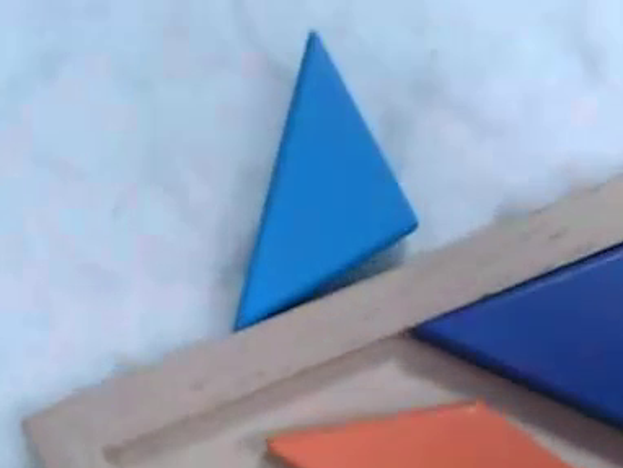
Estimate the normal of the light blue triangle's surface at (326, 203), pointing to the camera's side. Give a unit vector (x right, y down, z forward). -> x=0.01, y=-0.20, z=-0.98
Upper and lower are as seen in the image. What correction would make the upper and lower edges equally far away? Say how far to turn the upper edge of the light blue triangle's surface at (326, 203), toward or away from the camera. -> Turn it toward the camera by 14°
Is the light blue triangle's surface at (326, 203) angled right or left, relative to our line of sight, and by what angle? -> Right by 2°
